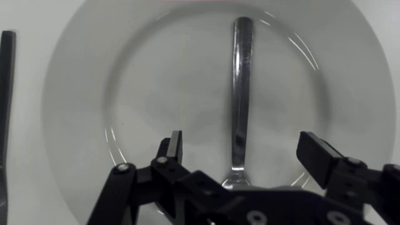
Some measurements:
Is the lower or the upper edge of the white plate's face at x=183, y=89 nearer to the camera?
The lower edge

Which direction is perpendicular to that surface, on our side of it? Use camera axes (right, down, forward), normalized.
x=0.00, y=-0.07, z=-1.00

